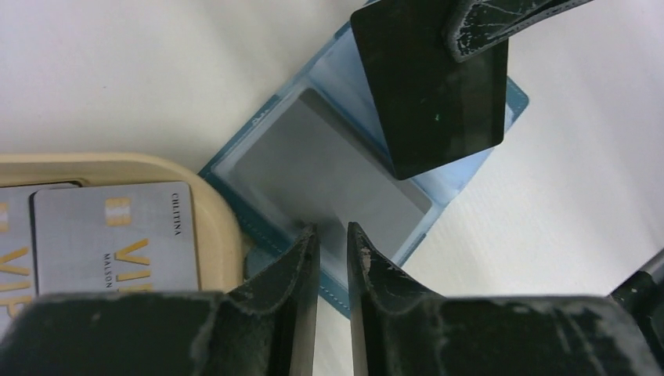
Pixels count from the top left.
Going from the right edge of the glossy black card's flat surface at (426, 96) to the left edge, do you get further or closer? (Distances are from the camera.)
closer

